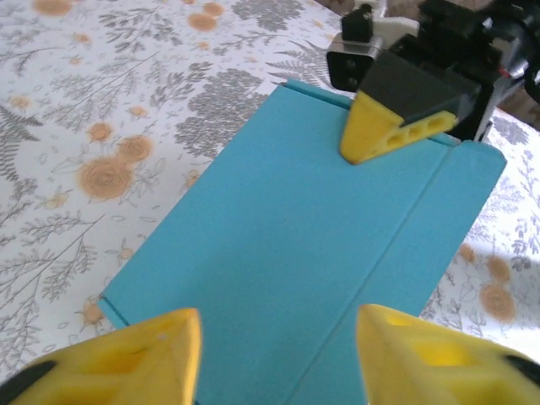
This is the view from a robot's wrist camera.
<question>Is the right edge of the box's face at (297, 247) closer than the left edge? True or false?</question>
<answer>True.</answer>
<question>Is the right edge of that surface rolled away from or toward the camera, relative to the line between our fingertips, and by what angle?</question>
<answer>Toward the camera by 11 degrees.</answer>
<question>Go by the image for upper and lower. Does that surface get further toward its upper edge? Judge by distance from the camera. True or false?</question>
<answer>True.</answer>
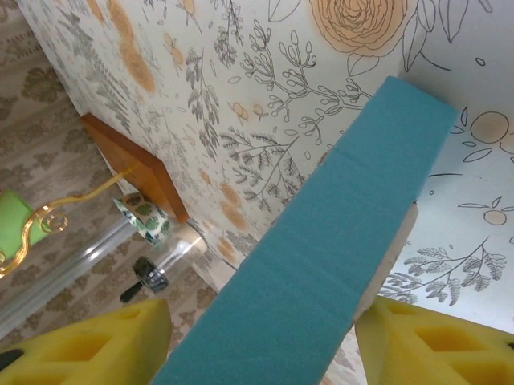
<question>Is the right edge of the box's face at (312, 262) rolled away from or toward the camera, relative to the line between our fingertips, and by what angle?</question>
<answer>Away from the camera by 3 degrees.</answer>
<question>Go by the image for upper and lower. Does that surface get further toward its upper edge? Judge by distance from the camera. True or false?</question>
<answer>True.</answer>
